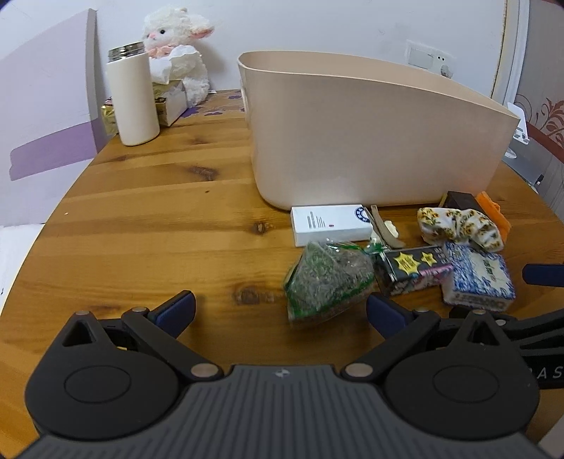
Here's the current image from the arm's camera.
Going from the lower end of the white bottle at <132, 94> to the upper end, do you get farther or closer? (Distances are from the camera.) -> Closer.
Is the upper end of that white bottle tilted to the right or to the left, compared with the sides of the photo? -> To the left.
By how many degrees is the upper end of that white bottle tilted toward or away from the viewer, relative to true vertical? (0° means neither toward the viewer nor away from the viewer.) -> Toward the viewer by 1 deg.
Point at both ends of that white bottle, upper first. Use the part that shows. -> <125, 44> and <141, 144>
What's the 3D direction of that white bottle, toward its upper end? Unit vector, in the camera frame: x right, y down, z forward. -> x=0.05, y=-0.72, z=-0.70
